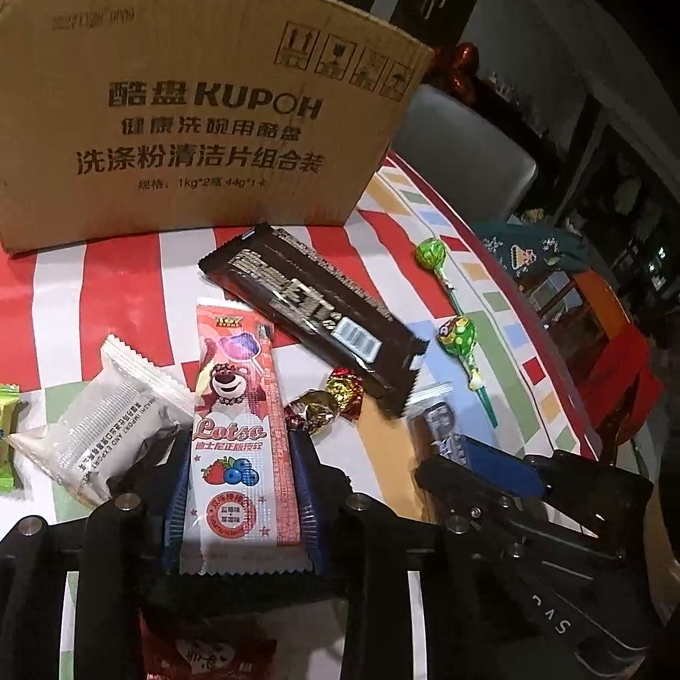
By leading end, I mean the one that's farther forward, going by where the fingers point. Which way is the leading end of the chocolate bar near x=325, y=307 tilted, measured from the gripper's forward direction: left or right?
left
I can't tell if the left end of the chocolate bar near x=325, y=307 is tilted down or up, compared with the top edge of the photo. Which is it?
up
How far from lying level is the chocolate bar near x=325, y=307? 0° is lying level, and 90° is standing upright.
1 degree
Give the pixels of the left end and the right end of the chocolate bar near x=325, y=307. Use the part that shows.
x=217, y=232 and x=426, y=389
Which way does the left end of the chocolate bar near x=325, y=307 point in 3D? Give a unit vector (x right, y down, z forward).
[-0.79, -0.61, -0.05]
